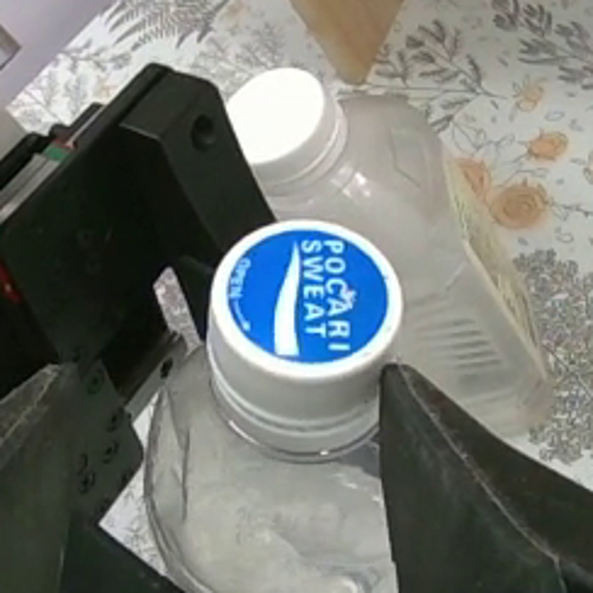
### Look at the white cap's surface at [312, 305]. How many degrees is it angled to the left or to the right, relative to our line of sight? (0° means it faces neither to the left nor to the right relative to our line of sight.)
right by 6°

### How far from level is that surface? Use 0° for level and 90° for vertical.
30°

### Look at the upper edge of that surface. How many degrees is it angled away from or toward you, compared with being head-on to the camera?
away by 28°

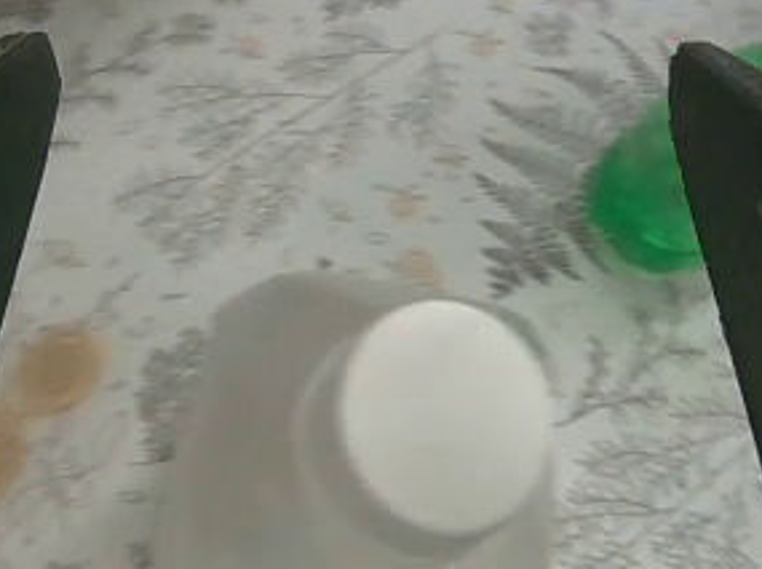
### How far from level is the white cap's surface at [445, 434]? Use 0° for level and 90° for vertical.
2°

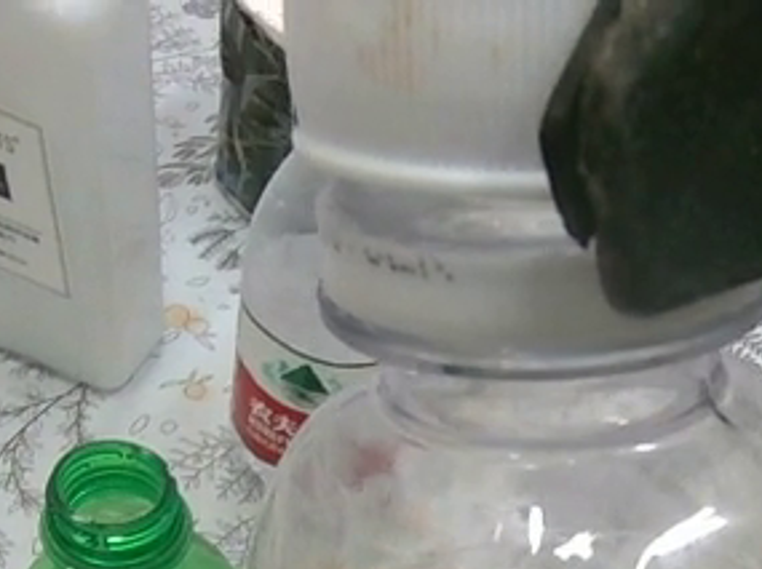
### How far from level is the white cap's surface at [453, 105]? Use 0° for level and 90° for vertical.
63°

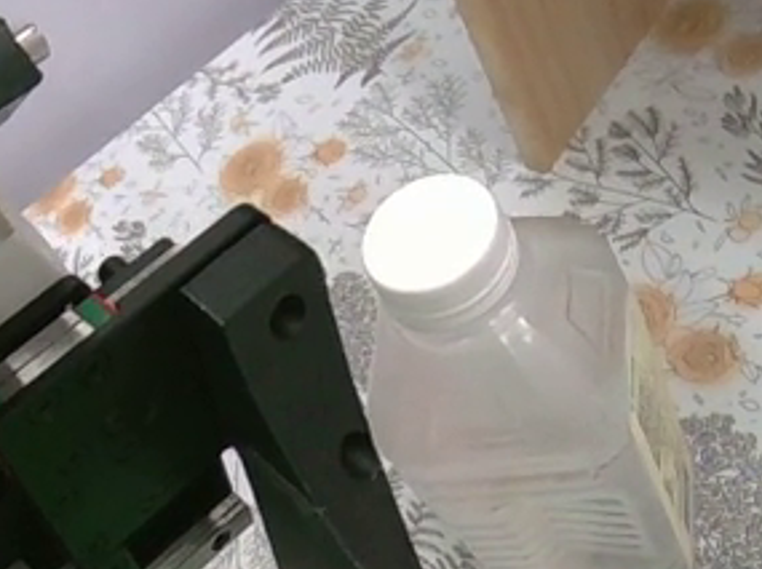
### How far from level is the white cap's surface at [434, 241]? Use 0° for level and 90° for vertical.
1°

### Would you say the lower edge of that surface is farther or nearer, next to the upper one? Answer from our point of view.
nearer

